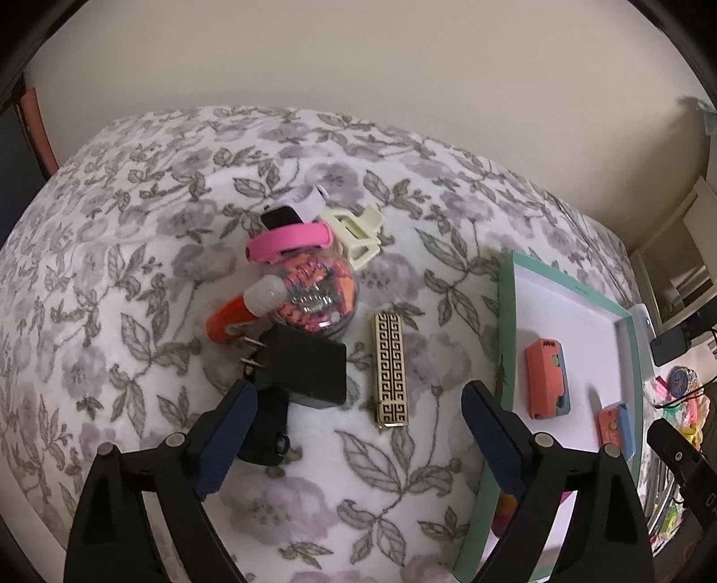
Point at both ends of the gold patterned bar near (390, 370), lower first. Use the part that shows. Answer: (393, 428) and (386, 312)
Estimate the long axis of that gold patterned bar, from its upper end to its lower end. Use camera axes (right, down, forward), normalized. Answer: x=0.02, y=0.86, z=-0.50
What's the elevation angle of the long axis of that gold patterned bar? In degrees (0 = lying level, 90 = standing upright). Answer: 1°
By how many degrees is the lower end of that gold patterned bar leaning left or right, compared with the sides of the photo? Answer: 3° right
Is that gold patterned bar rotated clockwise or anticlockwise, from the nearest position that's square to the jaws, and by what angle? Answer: 2° anticlockwise
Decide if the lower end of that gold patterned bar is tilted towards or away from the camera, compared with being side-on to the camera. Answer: towards the camera
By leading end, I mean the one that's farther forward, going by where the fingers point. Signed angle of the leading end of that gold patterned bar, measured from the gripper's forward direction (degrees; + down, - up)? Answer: -48
